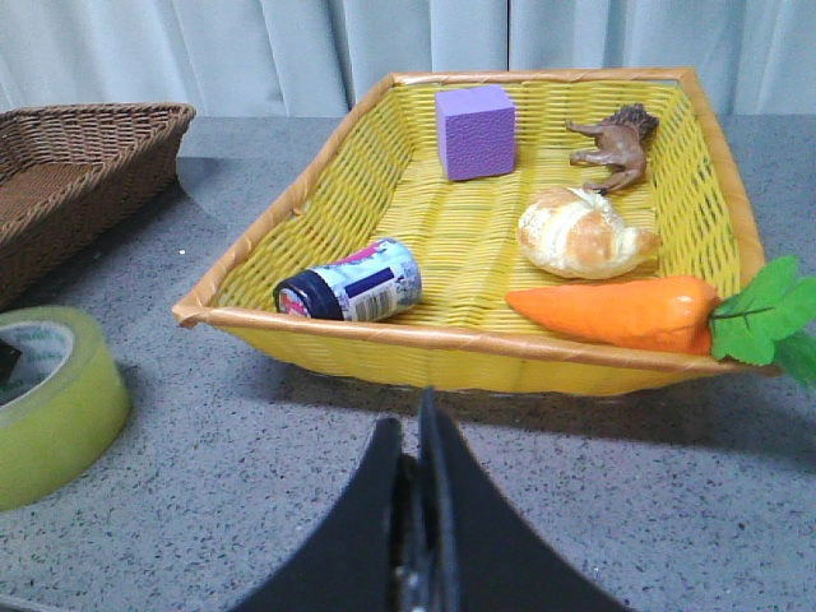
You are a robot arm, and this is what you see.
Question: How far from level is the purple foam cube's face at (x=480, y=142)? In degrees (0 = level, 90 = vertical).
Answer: 86 degrees.

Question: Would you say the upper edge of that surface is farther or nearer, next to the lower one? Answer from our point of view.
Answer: Nearer.

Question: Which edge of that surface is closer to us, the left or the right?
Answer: Left.

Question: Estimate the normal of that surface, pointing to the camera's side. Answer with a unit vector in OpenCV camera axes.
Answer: [0.14, 0.62, -0.78]

